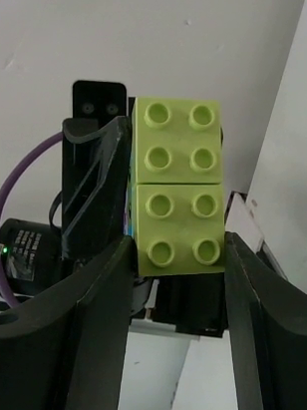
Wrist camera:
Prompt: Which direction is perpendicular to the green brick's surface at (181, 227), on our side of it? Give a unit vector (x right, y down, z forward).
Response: x=0.05, y=-0.11, z=-0.99

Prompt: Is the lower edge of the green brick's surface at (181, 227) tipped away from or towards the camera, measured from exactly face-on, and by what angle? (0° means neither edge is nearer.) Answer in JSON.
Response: {"direction": "towards", "degrees": 3}

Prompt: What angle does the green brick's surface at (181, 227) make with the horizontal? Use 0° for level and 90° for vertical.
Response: 87 deg

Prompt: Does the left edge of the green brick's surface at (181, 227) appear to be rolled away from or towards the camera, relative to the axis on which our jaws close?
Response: Towards

